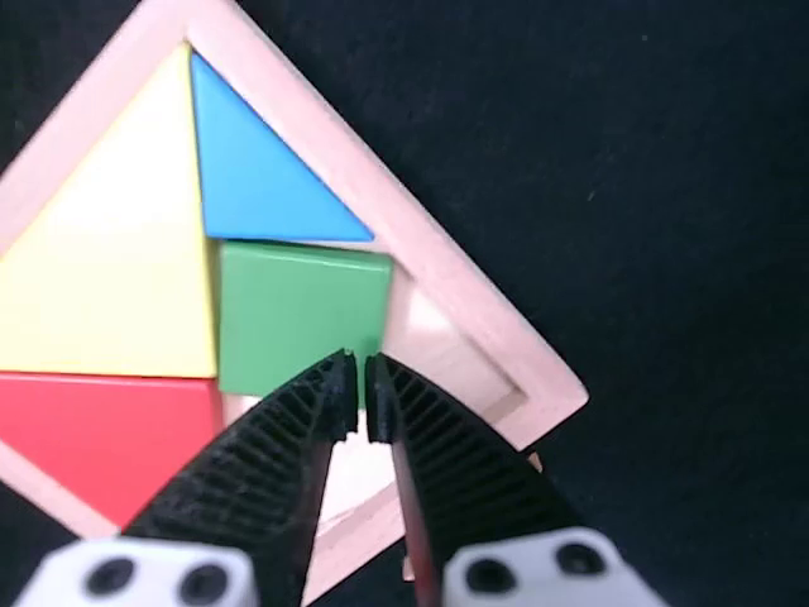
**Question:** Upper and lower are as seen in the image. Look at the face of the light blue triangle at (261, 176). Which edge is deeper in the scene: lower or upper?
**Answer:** The lower edge.

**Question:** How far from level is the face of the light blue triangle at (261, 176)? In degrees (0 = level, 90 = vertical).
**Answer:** 0 degrees.

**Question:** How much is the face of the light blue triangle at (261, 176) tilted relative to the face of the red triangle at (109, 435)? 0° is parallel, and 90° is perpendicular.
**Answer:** 2 degrees.

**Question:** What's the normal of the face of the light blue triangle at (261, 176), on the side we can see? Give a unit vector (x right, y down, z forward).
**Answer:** (0.03, 0.35, -0.93)

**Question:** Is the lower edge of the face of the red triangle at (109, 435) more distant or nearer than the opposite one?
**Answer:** More distant.

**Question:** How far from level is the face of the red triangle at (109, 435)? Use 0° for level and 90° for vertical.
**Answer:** 2 degrees.

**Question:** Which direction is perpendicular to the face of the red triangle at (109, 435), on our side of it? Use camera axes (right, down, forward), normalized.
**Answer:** (0.03, 0.38, -0.92)

